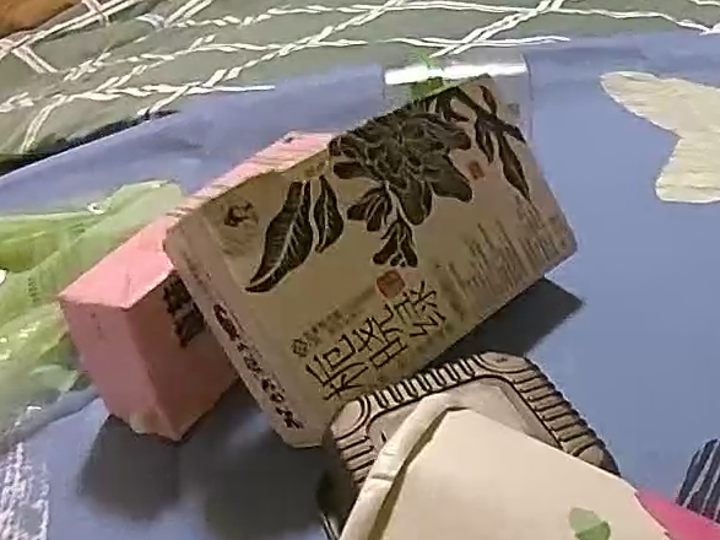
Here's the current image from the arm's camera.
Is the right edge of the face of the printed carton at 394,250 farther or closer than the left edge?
farther
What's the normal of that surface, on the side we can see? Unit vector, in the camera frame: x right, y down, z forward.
x=0.47, y=-0.27, z=-0.84
